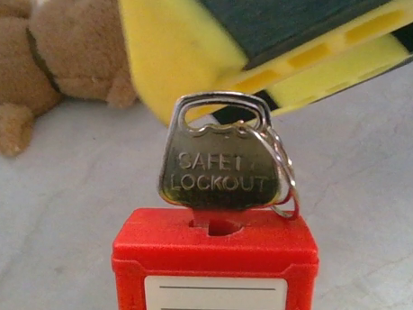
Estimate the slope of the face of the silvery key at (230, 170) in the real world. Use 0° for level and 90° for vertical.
38°
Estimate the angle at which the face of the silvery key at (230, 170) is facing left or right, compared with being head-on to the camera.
0°
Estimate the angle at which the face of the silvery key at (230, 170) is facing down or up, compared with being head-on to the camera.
7° up
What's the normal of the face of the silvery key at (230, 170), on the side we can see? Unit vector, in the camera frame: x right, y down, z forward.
(-0.07, -0.17, -0.98)
